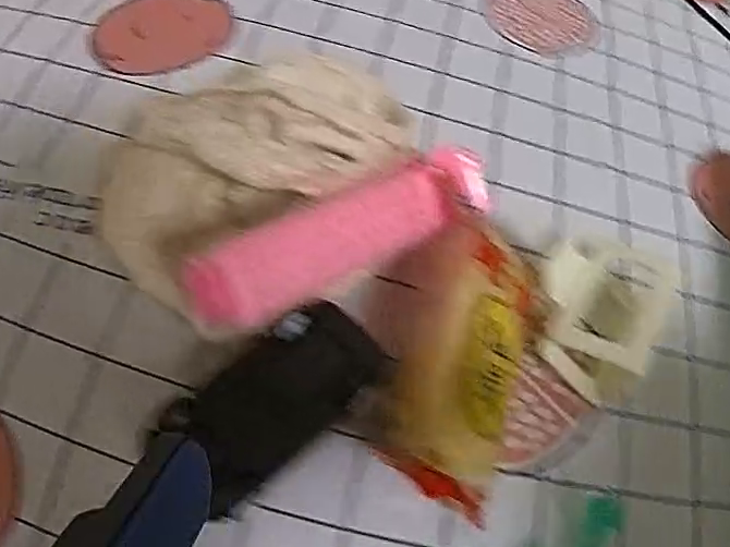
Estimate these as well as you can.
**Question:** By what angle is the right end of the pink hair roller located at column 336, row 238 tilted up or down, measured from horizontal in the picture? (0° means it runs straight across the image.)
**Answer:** 26 degrees up.

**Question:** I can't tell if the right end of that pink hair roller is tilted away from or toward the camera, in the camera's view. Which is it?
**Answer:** Away from the camera.

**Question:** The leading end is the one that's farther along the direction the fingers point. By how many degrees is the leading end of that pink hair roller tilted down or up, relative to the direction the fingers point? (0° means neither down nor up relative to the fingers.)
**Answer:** 12 degrees up.

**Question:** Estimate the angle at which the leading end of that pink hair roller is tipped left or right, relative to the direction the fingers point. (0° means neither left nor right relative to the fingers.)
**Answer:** 36 degrees right.

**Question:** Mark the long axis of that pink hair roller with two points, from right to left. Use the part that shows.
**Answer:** column 482, row 167 and column 191, row 312

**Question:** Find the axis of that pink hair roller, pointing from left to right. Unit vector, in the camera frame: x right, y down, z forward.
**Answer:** [0.68, -0.38, 0.63]

